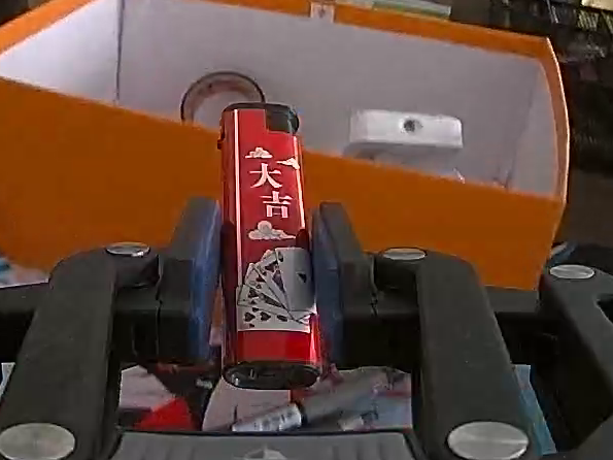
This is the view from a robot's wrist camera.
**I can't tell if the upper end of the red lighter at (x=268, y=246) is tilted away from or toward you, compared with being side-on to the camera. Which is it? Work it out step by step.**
Ends: upper (x=258, y=102); lower (x=277, y=389)
Axis, lower to upper (right, down, forward): (-0.09, -0.85, 0.52)
Result: away

